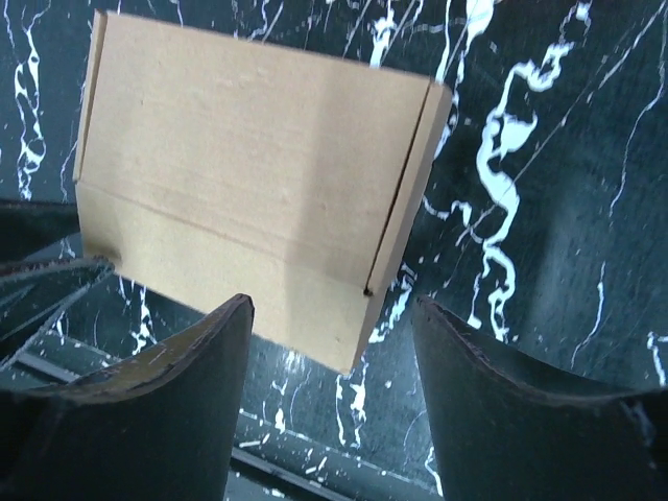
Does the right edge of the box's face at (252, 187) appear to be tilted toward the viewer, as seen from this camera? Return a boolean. true
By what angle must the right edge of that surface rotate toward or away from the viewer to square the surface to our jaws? turn it away from the viewer by 19 degrees
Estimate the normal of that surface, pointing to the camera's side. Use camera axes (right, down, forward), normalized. (-0.33, 0.10, -0.94)
